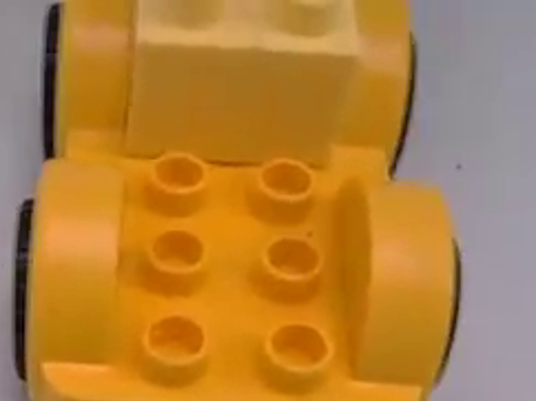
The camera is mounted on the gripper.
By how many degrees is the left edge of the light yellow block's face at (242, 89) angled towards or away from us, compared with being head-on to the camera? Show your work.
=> Normal (right, down, forward): (0.03, 0.62, -0.78)
Result: 1° towards us
